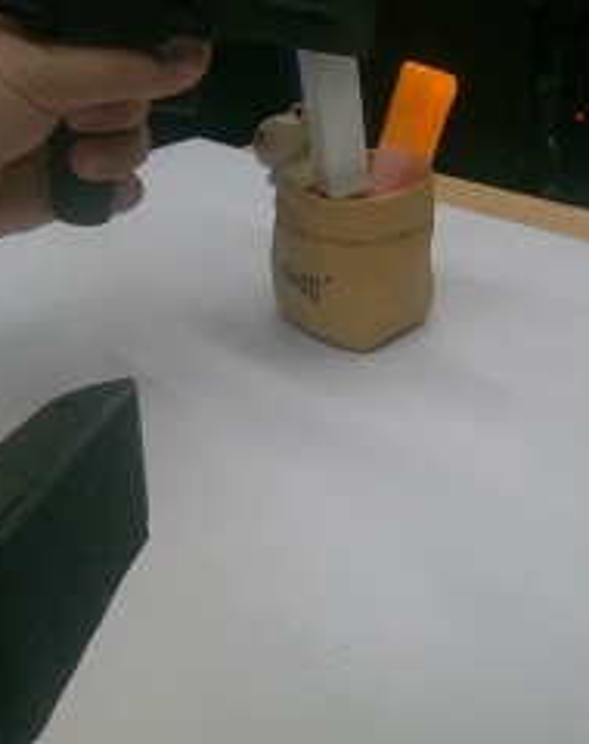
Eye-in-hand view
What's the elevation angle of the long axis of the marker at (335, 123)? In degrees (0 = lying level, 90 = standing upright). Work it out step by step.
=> Ends: upper (324, 47); lower (346, 195)
Axis, lower to upper (right, down, forward): (-0.18, -0.86, -0.48)
Up: (-0.07, -0.82, -0.56)
Result: 82°.
